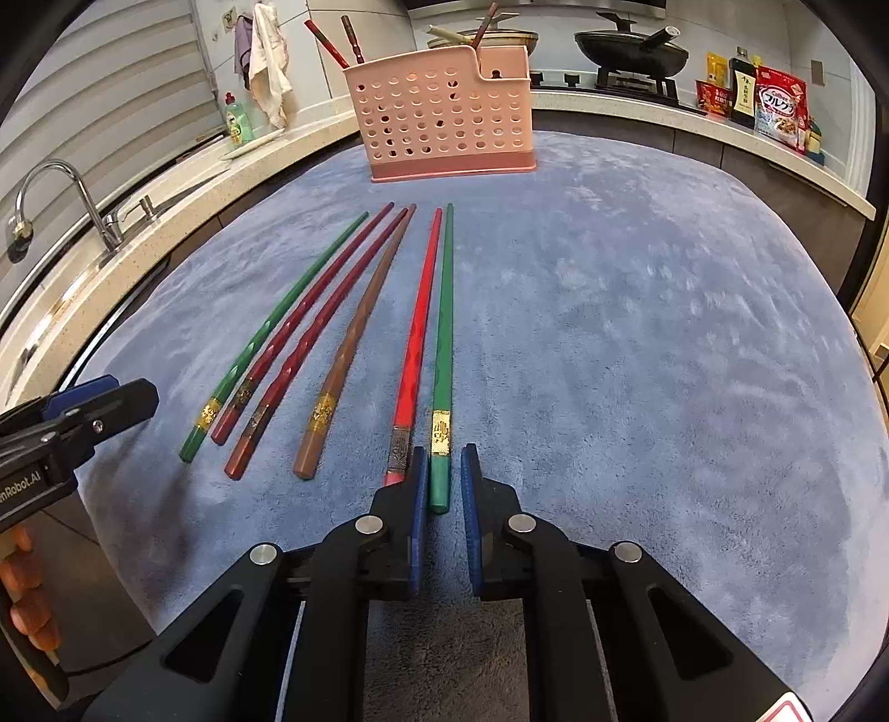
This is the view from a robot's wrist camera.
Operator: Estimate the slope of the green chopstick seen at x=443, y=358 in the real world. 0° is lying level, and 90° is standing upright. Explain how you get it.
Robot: Ends: lower x=437, y=513; upper x=450, y=204
Axis, upper to lower (right, down, forward): [-0.03, 0.75, -0.66]
Up: [-0.14, -0.65, -0.75]
Result: 1 deg
